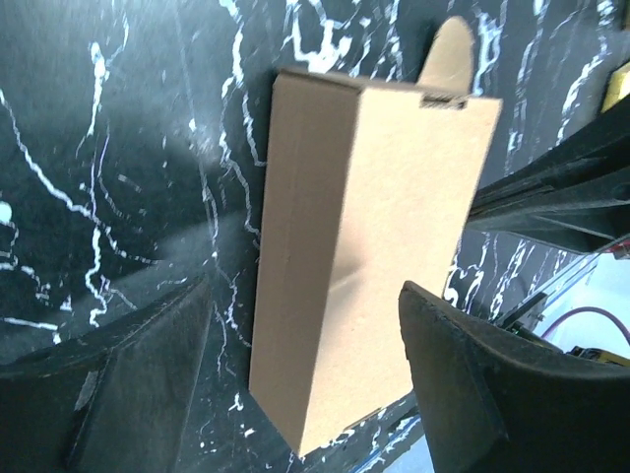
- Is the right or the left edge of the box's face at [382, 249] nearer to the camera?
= The left edge.
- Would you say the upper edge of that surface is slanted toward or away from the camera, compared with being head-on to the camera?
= Toward the camera.
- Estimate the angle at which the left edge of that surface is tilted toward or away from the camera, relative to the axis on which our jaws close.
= 37° toward the camera.
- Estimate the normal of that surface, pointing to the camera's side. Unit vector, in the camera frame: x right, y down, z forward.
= [0.61, 0.40, -0.69]
